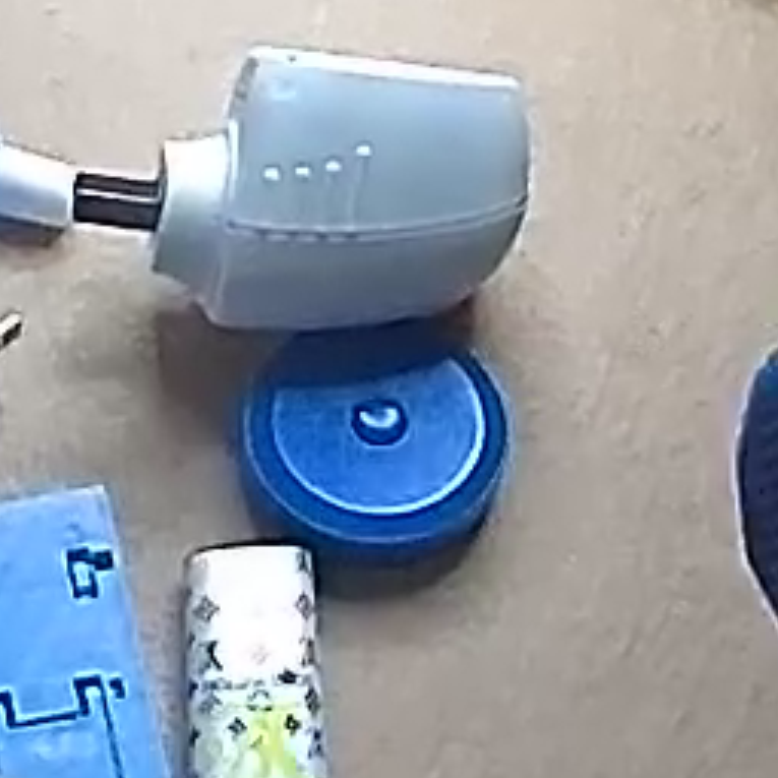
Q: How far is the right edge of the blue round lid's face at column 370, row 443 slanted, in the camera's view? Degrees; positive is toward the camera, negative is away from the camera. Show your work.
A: Normal (right, down, forward): (0.11, -0.48, -0.87)
Result: -7
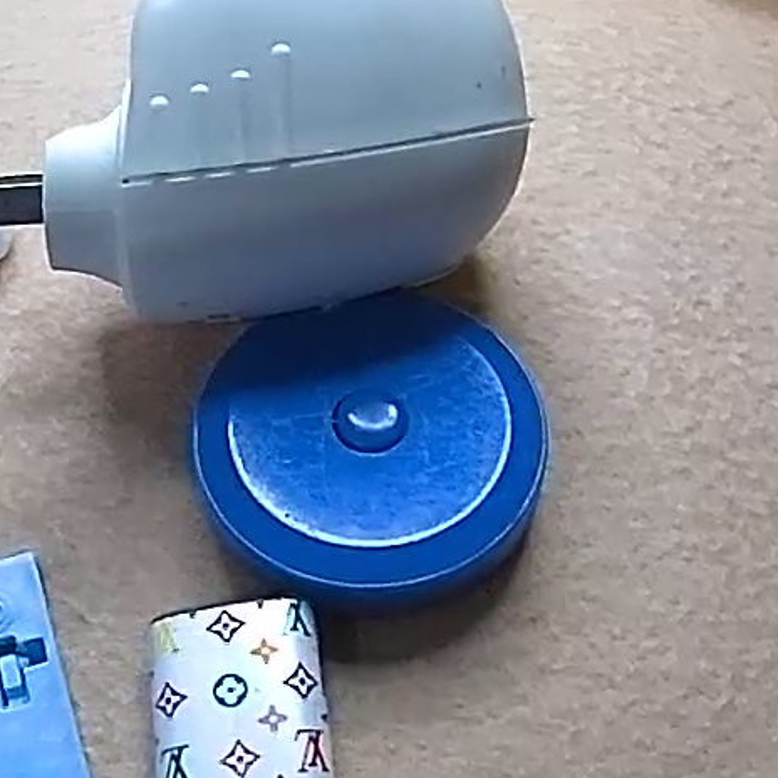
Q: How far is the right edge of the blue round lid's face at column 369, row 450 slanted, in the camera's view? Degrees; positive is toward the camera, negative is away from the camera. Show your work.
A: Normal (right, down, forward): (-0.01, -0.53, -0.85)
Result: 2
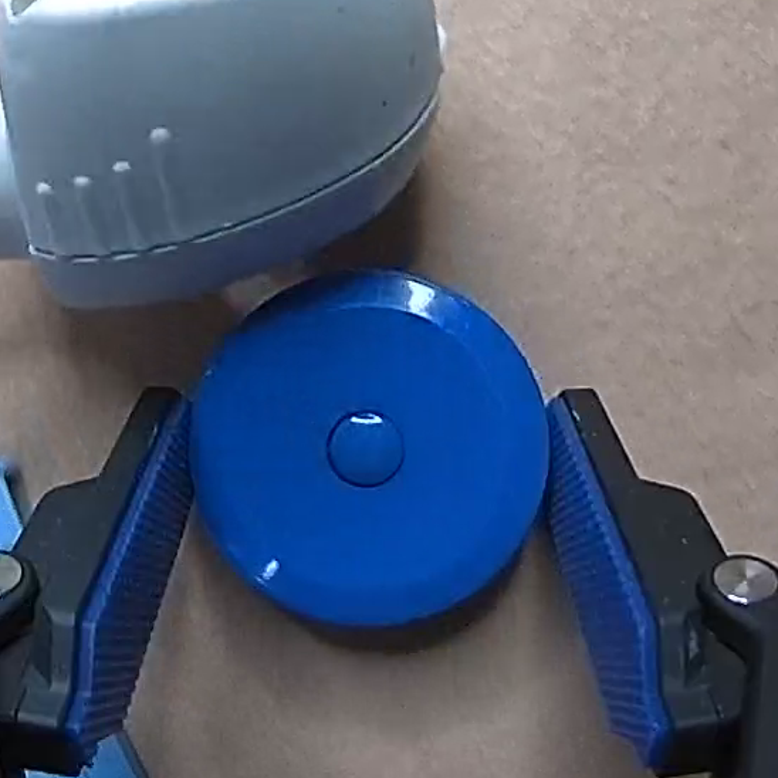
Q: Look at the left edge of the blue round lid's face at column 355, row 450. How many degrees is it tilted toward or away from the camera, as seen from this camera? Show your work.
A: Normal (right, down, forward): (-0.08, 0.04, -1.00)
Result: 7 degrees away from the camera
